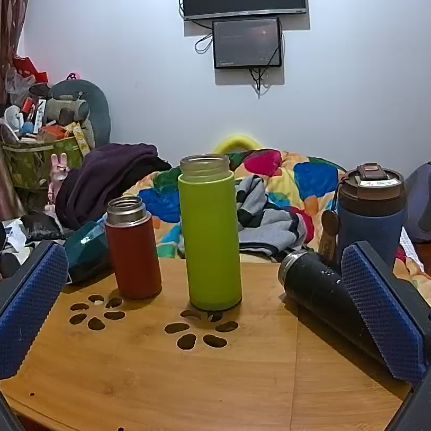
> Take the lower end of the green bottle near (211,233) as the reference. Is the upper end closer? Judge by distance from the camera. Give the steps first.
Ends: upper (205,154); lower (216,311)
Axis, lower to upper (right, down, forward): x=-0.07, y=-0.94, z=-0.35
Result: Yes
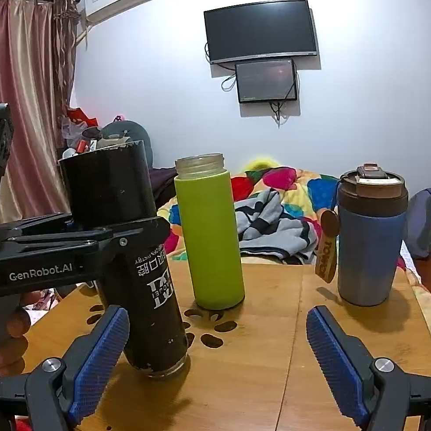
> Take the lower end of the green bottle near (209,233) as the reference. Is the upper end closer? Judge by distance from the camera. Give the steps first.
Ends: upper (199,155); lower (219,311)
Axis, lower to upper (right, down, forward): x=-0.11, y=-0.95, z=-0.29
Result: Yes
